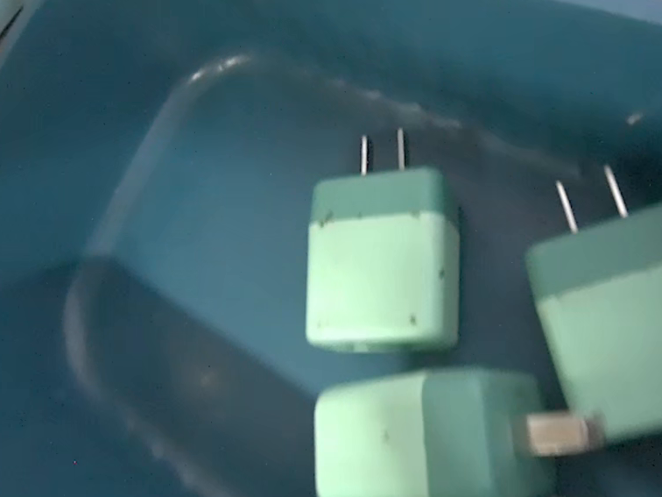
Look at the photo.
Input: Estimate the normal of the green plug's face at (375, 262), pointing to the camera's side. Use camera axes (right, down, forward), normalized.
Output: [-0.44, -0.29, -0.85]
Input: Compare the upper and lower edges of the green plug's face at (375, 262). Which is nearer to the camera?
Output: Lower.
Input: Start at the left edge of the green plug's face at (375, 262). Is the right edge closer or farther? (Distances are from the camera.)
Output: Closer.
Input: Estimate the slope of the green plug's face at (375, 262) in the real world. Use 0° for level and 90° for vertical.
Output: 3°.
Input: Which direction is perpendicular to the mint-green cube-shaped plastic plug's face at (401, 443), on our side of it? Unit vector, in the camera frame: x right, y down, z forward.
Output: [-0.49, -0.17, -0.85]
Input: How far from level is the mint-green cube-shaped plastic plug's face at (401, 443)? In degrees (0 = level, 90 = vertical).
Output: 10°.
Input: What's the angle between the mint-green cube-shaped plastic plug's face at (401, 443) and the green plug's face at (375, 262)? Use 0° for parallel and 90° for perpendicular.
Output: 7°.
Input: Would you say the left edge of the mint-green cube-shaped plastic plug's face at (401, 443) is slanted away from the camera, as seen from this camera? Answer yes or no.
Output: Yes.
